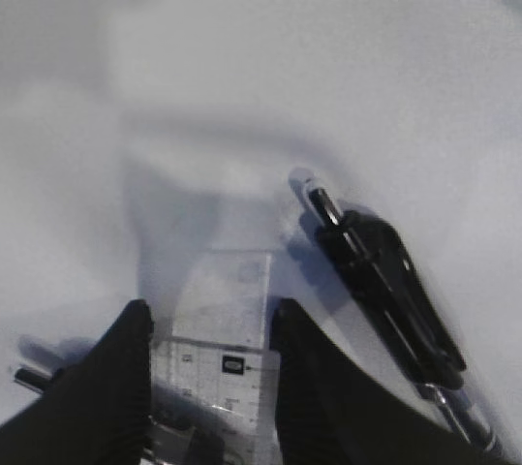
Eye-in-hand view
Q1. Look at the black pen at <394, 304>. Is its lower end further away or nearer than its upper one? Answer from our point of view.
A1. Further away

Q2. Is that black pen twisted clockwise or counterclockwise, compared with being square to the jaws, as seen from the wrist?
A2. Counterclockwise

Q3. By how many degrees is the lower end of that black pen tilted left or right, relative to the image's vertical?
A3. 32 degrees right

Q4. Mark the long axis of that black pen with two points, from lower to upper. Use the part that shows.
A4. <490, 460> and <316, 177>

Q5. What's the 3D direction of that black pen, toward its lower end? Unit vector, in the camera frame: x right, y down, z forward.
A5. (0.53, 0.80, 0.29)

